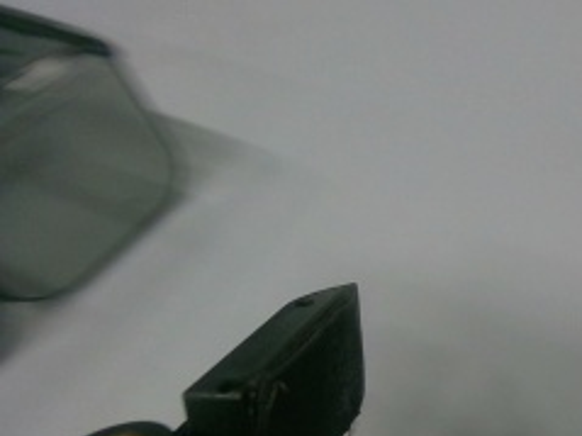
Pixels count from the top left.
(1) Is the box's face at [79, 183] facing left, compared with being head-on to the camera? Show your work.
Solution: Normal (right, down, forward): [0.74, 0.31, -0.59]
Result: no
